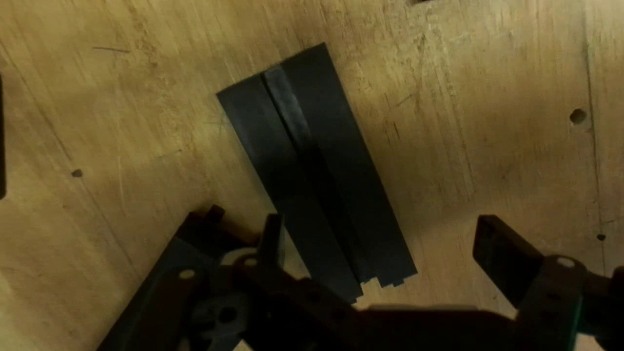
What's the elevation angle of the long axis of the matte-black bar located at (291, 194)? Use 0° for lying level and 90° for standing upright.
0 degrees
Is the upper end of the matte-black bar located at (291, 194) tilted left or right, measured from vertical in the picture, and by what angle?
27 degrees left
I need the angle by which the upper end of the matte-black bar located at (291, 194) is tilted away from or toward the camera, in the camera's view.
21 degrees toward
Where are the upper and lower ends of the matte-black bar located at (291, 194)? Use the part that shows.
(235, 84) and (348, 304)
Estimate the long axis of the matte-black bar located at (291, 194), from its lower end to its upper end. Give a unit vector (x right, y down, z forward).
[-0.42, -0.86, -0.29]
